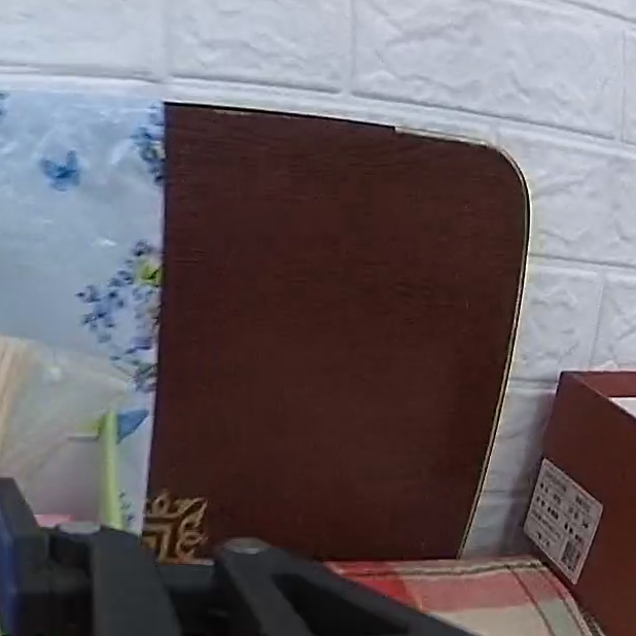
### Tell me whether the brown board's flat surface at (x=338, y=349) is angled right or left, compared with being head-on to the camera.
right

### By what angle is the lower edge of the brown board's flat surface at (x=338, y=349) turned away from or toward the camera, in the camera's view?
away from the camera by 17 degrees

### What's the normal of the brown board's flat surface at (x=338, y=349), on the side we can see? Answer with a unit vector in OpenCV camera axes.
x=0.28, y=0.24, z=-0.93

